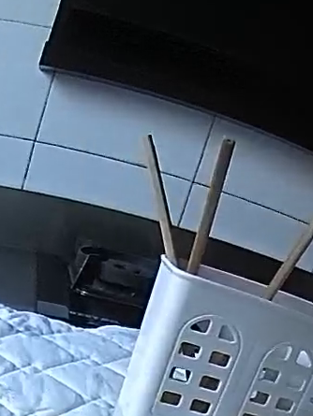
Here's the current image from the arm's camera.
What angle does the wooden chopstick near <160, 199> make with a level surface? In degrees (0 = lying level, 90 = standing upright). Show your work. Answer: Ends: upper <146, 134>; lower <173, 266>
Axis, lower to upper (right, down, forward): [-0.18, -0.97, 0.15]
Up: [0.29, -0.96, -0.06]
Result: 60 degrees.
